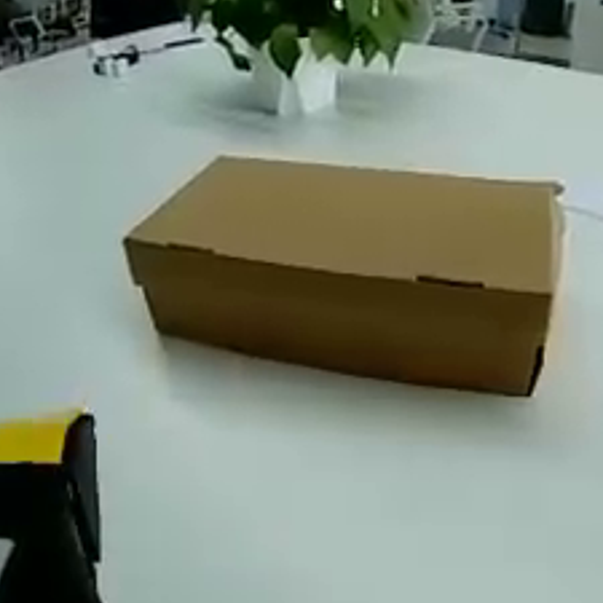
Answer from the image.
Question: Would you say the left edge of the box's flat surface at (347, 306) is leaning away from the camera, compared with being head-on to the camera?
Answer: yep

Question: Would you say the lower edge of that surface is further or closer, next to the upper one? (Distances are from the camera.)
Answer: further

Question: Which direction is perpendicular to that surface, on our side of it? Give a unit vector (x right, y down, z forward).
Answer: x=-0.35, y=0.62, z=-0.70

